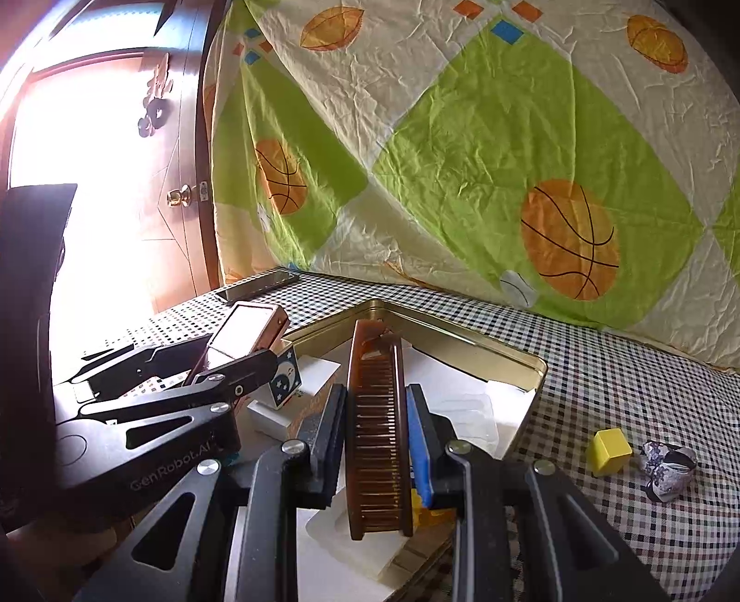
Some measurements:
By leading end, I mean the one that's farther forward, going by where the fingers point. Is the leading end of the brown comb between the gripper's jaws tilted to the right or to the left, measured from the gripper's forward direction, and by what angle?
0 degrees

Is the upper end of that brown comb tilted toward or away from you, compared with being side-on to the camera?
Away

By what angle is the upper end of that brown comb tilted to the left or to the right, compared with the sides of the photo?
1 degree left

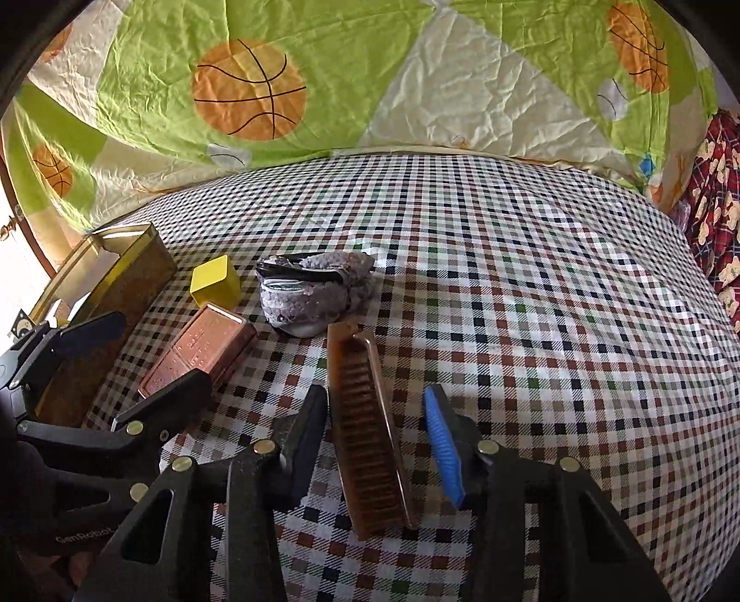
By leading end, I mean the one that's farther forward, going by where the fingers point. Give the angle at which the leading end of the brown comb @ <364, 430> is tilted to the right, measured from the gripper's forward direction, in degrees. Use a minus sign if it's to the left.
-13

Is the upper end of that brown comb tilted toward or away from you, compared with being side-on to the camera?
Away

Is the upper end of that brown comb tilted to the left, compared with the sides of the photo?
Yes

